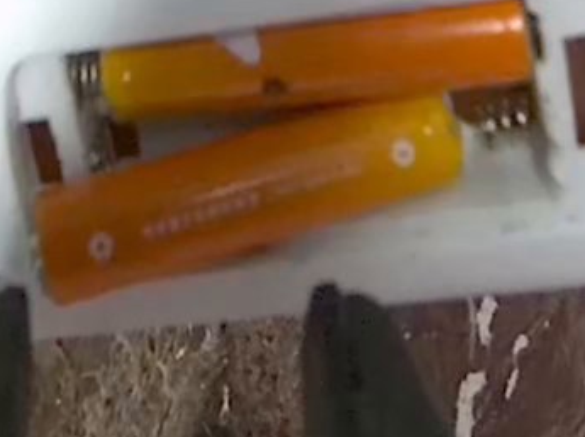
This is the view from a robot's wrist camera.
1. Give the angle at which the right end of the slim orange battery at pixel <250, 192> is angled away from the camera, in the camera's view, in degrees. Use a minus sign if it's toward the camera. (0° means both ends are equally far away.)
-4
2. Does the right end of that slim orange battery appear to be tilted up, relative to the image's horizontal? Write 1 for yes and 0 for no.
1
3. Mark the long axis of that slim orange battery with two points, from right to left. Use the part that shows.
<459, 123> and <39, 261>
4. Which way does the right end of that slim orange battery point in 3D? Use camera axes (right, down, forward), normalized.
(0.96, -0.29, -0.04)
